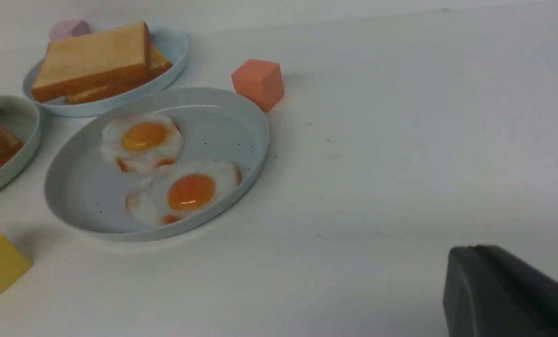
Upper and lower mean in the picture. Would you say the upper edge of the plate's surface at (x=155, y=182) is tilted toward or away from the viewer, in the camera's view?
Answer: away
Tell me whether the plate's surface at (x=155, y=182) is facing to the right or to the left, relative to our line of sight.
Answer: left
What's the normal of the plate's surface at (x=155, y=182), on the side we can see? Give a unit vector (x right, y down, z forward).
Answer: [-0.21, -0.70, -0.68]
